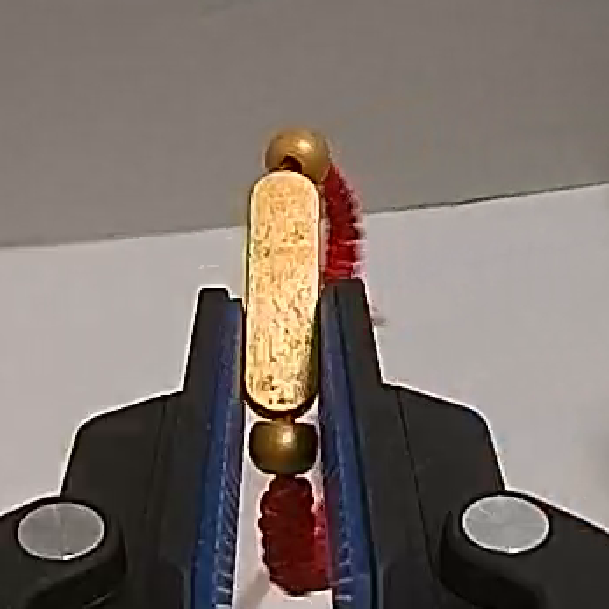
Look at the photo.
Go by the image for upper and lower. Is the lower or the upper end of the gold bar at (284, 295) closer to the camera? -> Lower.
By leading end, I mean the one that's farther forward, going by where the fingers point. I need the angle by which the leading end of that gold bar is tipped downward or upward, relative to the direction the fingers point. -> Up by 28 degrees.
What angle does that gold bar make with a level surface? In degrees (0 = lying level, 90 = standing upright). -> 6 degrees.
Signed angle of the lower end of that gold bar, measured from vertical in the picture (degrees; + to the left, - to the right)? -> 2
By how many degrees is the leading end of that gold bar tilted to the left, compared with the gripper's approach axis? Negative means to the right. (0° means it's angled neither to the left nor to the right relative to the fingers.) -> -3
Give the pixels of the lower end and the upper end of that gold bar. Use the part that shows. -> (279, 419) and (289, 169)
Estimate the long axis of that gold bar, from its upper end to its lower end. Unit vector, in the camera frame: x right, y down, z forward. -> [-0.02, 0.83, -0.56]
